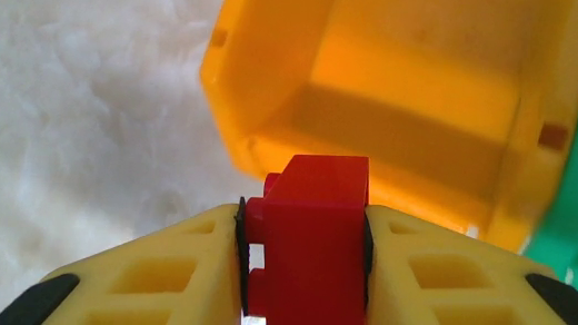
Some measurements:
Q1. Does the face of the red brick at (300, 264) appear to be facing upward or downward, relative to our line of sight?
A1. Down

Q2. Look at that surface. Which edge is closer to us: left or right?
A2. Right

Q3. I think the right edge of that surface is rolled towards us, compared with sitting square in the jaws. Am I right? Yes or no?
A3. Yes

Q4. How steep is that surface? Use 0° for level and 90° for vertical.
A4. 20 degrees

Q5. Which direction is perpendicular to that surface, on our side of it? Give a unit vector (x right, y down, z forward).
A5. x=-0.18, y=0.30, z=-0.93

